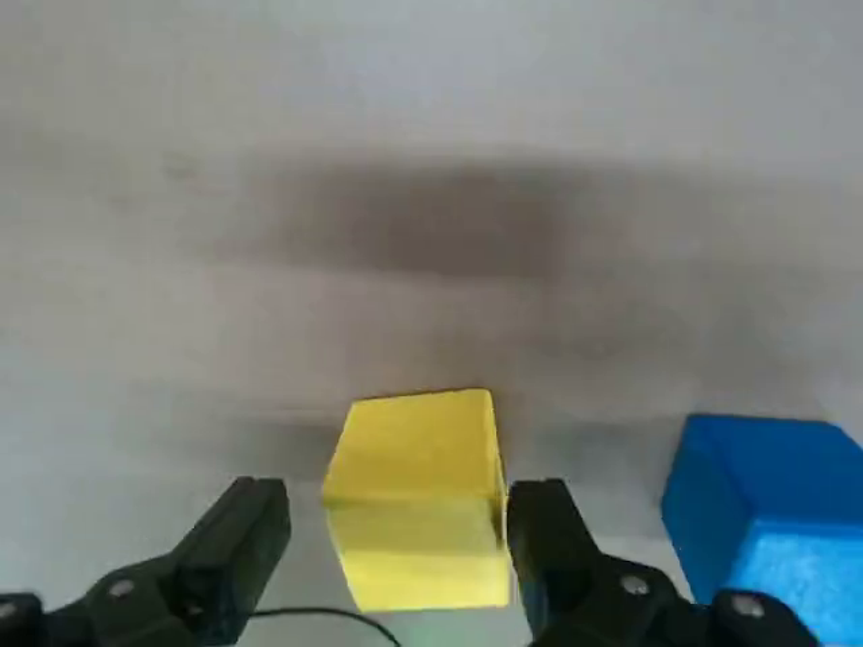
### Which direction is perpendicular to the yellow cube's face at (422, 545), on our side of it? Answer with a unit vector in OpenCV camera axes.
x=-0.06, y=0.44, z=-0.89

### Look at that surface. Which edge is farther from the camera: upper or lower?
the lower edge

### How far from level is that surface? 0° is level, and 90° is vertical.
0 degrees

